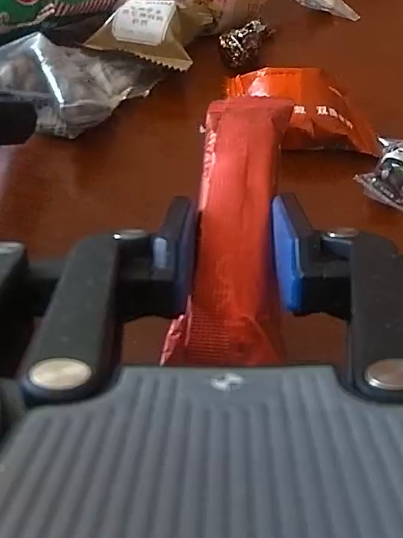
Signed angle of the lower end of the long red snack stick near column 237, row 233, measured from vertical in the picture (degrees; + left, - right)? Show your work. Ends: lower column 224, row 371; upper column 251, row 95
Result: 6
